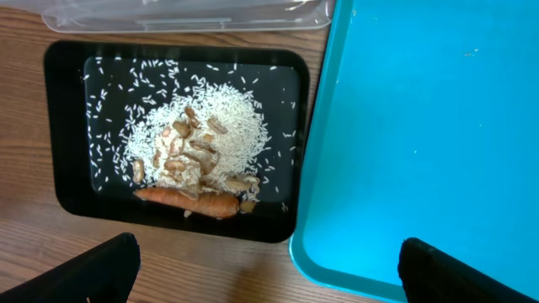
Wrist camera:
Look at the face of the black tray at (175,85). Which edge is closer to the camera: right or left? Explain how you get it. Normal (right, down, forward): (-0.15, 0.18, -0.97)
Result: the right edge
